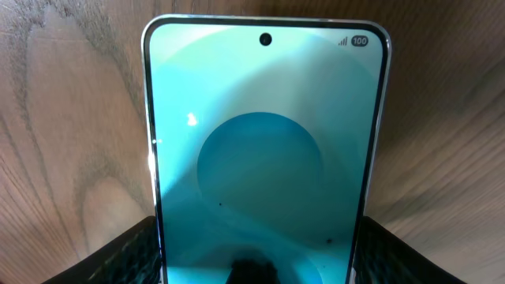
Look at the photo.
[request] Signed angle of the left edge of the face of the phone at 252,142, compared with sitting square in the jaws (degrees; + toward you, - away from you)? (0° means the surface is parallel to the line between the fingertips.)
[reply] -1
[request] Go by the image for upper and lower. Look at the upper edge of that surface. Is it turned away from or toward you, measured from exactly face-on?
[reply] toward me
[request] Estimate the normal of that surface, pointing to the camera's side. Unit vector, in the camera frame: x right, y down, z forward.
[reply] x=-0.03, y=0.28, z=-0.96
